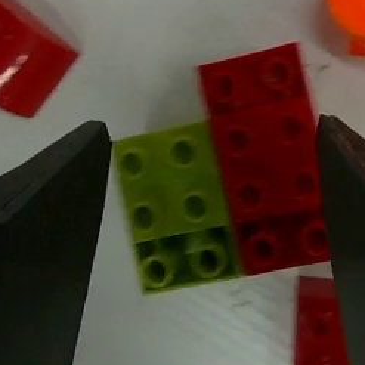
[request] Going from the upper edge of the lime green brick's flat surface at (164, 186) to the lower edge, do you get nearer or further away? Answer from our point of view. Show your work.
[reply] Normal (right, down, forward): x=-0.25, y=0.16, z=-0.96
Result: Further away.
